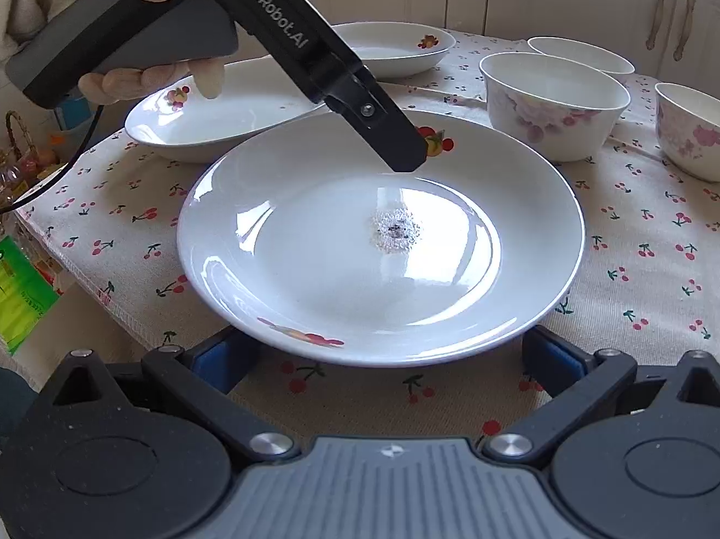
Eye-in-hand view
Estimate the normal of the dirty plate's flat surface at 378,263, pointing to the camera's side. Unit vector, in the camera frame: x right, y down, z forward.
x=-0.06, y=-0.68, z=-0.73

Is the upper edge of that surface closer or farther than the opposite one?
farther

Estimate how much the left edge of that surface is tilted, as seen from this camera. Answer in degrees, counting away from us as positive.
3

